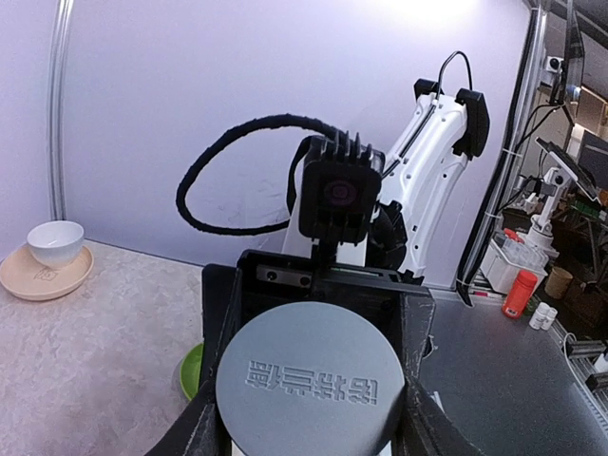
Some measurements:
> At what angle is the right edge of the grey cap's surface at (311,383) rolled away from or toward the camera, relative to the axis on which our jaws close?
5 deg away from the camera
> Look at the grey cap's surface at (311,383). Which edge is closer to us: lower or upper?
The lower edge
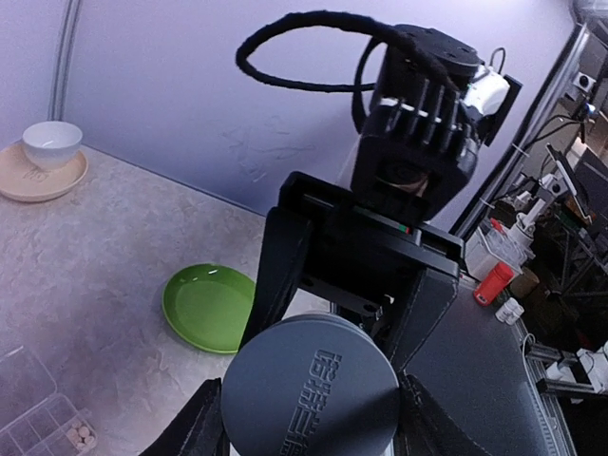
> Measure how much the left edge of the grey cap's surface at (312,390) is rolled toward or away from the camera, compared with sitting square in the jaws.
1 deg toward the camera
